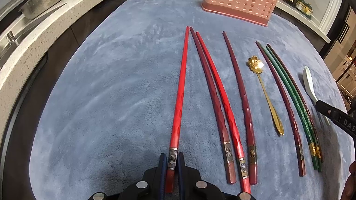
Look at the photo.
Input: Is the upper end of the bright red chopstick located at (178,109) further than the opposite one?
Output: yep
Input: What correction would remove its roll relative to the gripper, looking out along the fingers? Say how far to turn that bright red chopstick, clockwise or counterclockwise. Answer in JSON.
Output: {"turn": "counterclockwise", "degrees": 9}
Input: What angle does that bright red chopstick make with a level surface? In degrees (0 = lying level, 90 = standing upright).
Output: 0°
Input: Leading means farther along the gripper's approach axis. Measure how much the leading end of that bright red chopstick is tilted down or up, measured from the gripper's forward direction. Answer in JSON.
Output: {"direction": "up", "degrees": 51}
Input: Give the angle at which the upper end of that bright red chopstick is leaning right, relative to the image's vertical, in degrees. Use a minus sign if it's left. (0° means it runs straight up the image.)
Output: 7
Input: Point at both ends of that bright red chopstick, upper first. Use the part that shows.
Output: (187,26) and (168,192)
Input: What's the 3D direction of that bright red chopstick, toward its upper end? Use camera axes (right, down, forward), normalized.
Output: [0.10, -0.84, 0.53]
